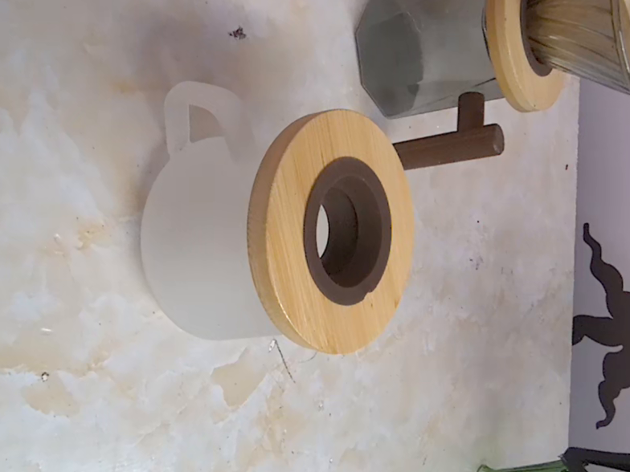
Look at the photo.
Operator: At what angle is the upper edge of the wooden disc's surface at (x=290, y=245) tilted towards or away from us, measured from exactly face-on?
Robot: Towards us by 3°.
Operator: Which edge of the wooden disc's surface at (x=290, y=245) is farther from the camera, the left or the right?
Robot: The right edge.
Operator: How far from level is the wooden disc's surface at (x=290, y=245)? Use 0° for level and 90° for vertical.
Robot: 0°.
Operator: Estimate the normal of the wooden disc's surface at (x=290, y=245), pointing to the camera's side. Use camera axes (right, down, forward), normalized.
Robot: [0.74, 0.02, -0.67]
